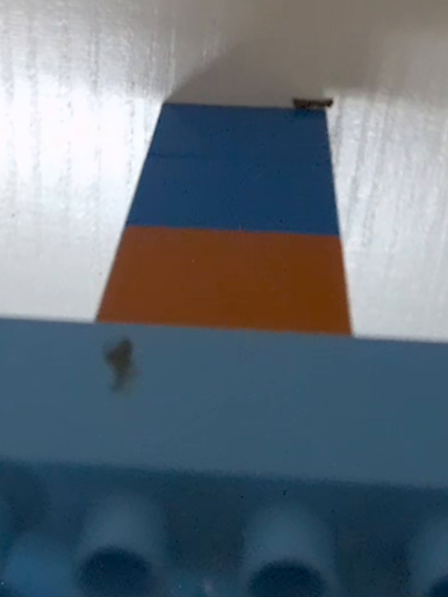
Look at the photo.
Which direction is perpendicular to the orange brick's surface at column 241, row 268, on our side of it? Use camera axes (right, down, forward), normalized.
(0.01, -0.75, -0.67)
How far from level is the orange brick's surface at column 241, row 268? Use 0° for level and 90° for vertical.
85°
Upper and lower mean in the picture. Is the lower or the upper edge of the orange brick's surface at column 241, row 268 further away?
The upper edge
